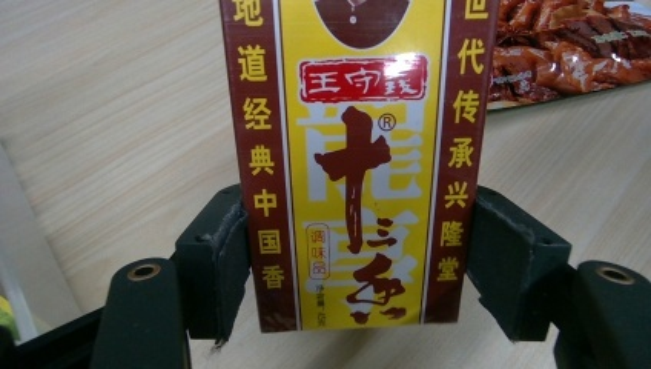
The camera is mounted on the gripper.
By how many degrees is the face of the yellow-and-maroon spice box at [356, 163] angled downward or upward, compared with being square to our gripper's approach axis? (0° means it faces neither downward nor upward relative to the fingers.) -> 2° downward
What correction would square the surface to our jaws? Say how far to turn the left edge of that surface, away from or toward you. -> turn it 1° away from me
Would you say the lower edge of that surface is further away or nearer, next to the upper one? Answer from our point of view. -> further away
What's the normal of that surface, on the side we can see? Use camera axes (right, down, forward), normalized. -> (0.02, 0.33, -0.95)
